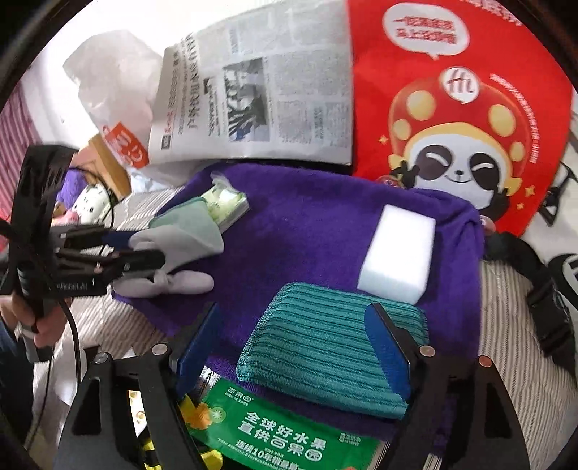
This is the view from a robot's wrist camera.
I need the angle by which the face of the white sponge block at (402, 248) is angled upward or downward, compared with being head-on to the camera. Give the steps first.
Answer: Normal (right, down, forward): x=-0.17, y=-0.67, z=-0.73
Result: 40 deg upward
